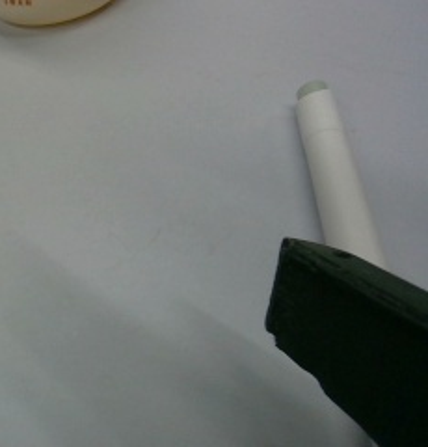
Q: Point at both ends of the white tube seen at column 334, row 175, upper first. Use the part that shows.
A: column 307, row 83 and column 362, row 269
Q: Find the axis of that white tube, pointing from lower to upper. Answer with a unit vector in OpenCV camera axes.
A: [-0.07, -0.84, 0.53]
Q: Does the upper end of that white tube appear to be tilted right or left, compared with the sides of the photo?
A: left
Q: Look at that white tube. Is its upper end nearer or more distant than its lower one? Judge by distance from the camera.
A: more distant
